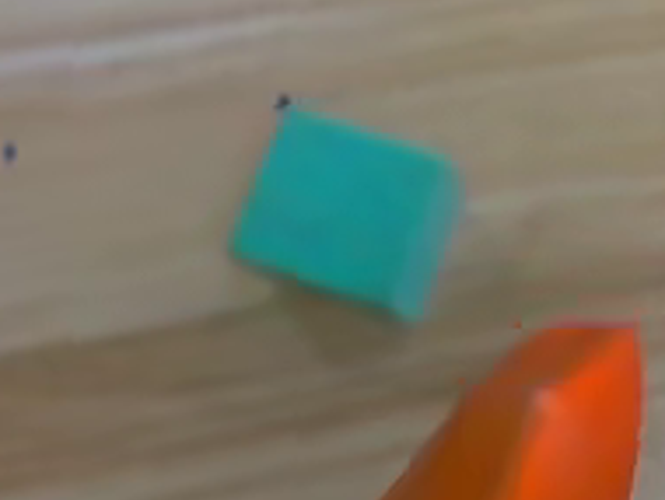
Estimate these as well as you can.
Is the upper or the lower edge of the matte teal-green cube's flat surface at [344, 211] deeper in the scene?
Upper.
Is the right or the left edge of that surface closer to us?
Right.
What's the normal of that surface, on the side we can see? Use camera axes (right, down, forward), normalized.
[-0.19, -0.18, -0.96]
